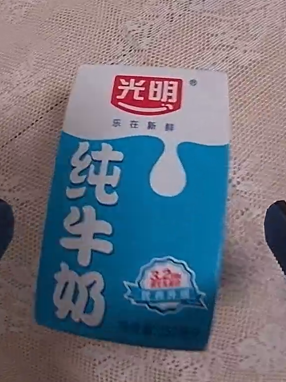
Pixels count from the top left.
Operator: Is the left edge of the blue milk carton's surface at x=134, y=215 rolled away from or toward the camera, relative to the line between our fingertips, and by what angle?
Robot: Away from the camera by 6°
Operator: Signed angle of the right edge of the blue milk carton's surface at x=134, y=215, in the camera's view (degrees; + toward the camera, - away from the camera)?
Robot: 6
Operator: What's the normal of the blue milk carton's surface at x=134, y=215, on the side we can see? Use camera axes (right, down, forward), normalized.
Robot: (-0.08, -0.14, -0.99)
